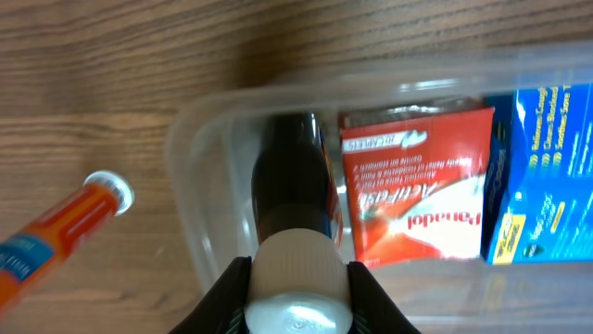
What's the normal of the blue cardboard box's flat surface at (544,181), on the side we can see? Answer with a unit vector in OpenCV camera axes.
(-0.14, 0.41, -0.90)
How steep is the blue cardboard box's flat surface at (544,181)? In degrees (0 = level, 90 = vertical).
3°.
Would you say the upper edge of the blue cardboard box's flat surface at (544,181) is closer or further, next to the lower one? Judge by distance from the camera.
Closer.
